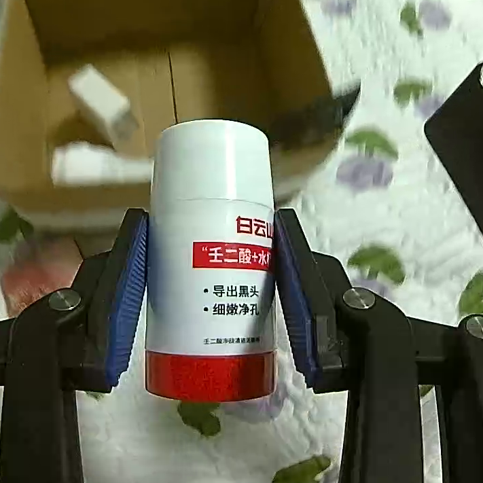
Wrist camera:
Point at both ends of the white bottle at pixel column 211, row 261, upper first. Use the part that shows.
column 214, row 120 and column 209, row 401

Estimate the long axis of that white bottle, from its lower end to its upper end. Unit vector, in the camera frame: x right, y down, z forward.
[-0.01, -0.98, 0.18]

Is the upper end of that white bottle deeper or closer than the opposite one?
deeper

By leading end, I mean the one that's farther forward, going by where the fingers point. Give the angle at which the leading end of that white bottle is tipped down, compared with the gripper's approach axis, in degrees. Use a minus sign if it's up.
-47

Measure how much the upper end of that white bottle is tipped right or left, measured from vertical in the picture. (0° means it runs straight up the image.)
1 degree right

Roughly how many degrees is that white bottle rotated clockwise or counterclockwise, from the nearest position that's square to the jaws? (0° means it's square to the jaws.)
2 degrees clockwise

